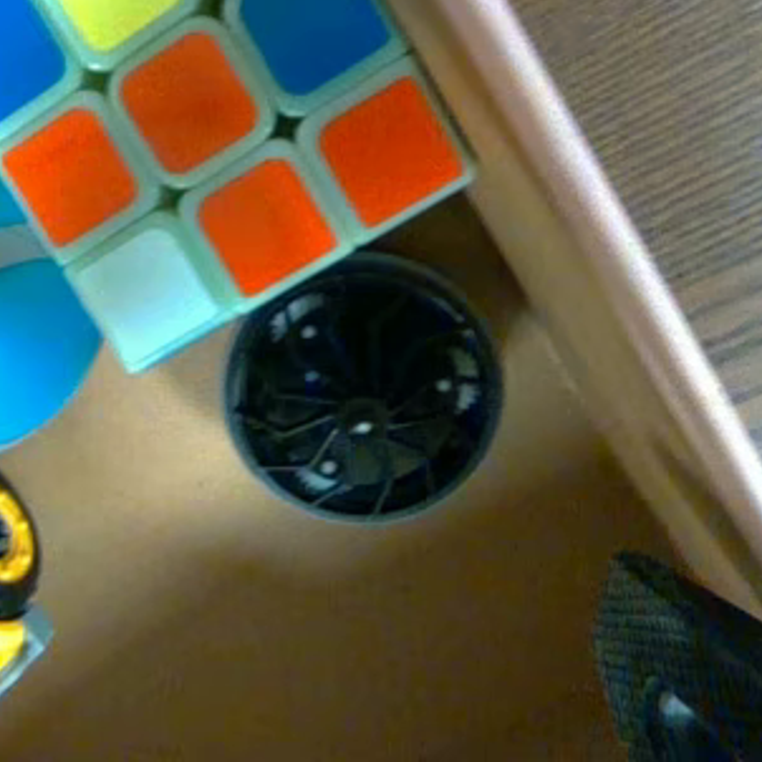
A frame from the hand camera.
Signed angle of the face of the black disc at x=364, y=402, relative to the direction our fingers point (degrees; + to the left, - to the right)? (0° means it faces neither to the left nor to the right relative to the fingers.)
5
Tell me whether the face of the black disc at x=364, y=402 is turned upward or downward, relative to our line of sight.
down
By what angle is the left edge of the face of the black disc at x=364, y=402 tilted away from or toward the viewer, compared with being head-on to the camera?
toward by 1 degree
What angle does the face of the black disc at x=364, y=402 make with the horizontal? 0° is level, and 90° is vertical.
2 degrees
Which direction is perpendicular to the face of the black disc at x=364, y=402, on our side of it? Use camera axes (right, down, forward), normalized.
x=0.04, y=0.29, z=-0.96
